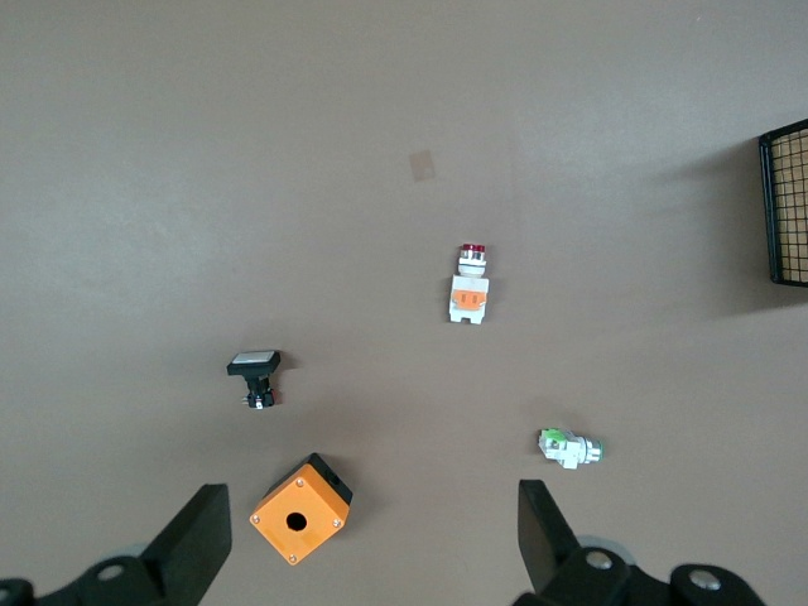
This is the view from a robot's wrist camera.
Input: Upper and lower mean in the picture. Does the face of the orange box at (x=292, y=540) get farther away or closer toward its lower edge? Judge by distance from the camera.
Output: farther away
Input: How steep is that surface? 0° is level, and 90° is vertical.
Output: 4 degrees
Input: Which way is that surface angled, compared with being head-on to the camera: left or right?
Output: left
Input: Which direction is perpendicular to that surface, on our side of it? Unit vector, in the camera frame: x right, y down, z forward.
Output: (-0.10, 0.10, -0.99)
